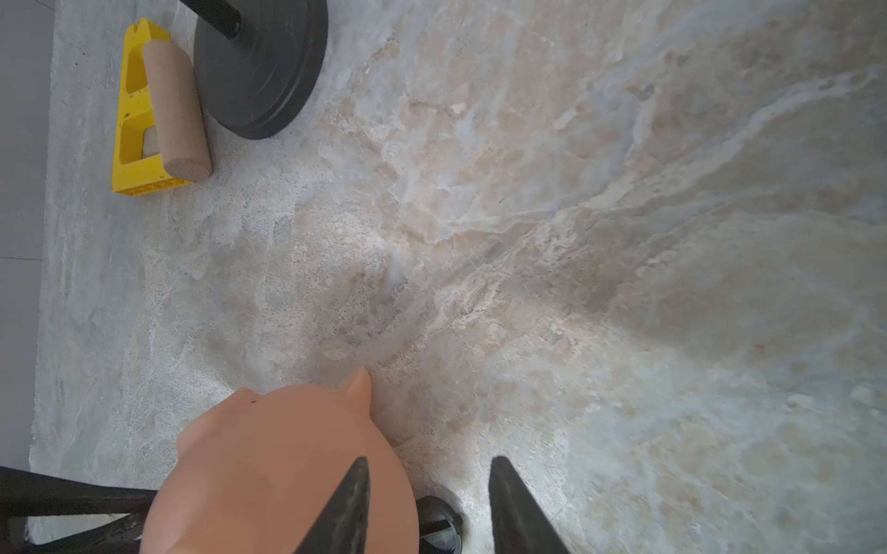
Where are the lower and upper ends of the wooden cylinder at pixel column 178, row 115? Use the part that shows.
column 189, row 180 and column 164, row 40
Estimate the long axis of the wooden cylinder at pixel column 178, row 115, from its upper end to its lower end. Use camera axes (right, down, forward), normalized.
x=0.25, y=0.96, z=-0.13
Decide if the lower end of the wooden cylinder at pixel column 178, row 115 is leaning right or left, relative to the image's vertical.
Right
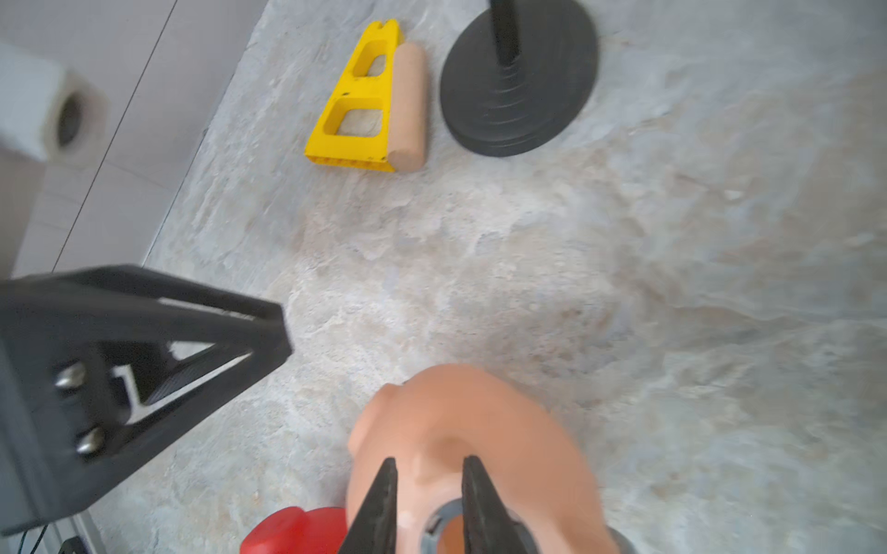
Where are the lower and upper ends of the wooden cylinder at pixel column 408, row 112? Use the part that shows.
column 405, row 171 and column 412, row 42
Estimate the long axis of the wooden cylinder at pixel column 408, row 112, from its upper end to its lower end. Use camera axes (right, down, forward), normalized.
x=-0.03, y=0.98, z=-0.20
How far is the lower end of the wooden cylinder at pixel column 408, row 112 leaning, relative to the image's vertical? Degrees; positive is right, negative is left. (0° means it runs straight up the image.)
-3
